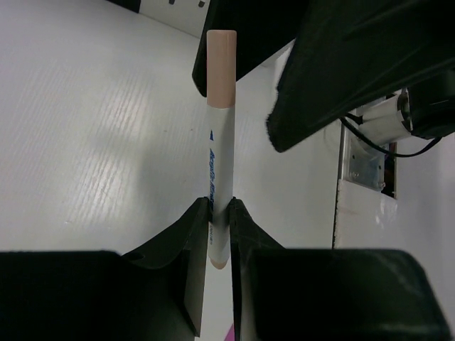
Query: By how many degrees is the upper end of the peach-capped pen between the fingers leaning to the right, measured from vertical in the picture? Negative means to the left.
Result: 1
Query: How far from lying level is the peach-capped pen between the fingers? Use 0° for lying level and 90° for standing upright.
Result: 32 deg.
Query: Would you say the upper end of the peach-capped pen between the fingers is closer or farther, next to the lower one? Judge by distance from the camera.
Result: Closer.
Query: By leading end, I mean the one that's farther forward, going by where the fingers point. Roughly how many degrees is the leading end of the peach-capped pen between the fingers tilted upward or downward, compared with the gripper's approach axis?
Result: 63 deg up.
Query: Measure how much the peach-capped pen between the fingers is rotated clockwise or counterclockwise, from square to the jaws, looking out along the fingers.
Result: 3 deg CW.
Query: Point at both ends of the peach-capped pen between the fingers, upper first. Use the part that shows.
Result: (223, 30) and (218, 268)
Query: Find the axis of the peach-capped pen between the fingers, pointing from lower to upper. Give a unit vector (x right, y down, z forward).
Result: (0.03, -0.92, -0.38)
